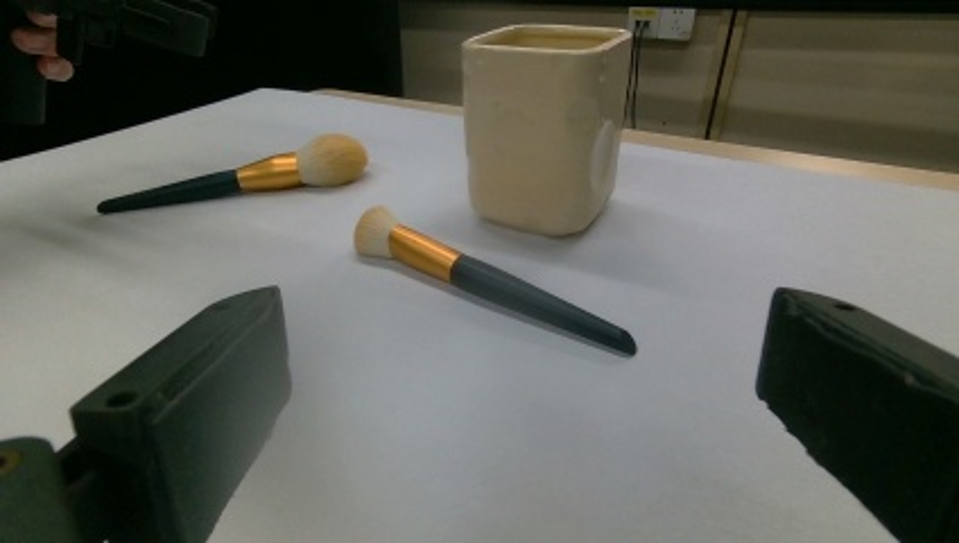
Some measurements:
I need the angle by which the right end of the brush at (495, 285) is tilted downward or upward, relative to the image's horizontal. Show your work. Ends: right (637, 348); left (357, 223)
Result: down by 24 degrees
